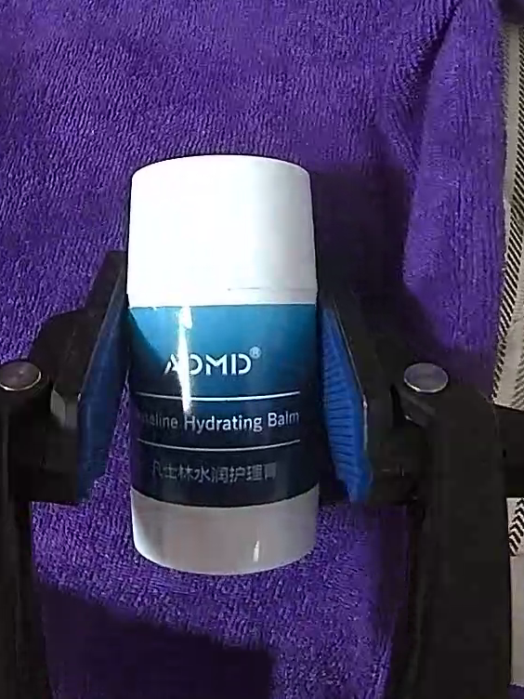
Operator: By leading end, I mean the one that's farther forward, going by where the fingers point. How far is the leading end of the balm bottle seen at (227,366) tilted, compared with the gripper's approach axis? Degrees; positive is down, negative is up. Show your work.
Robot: Ends: upper (223,155); lower (231,573)
Axis, lower to upper (right, down, forward): [-0.03, -1.00, -0.05]
Fingers: [-0.06, -0.61, 0.79]
Result: -56
